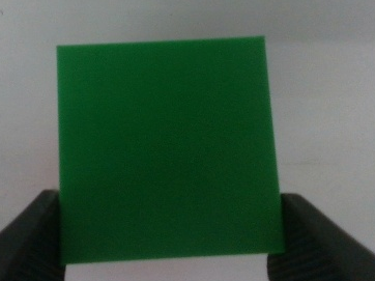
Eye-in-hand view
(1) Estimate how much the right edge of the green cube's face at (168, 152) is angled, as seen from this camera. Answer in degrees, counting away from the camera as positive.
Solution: 2
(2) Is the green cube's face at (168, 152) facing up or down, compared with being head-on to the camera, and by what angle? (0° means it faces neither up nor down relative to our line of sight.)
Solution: 3° up.
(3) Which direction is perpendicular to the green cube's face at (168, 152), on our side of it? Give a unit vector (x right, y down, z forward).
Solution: [0.08, -0.07, -0.99]
